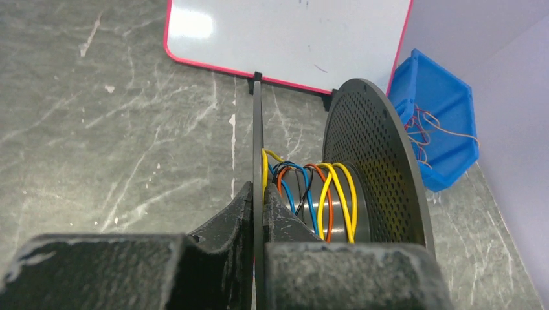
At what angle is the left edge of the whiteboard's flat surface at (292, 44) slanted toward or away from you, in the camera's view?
19 degrees toward me.

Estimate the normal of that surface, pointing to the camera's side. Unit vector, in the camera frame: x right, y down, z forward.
[0.27, 0.24, -0.93]

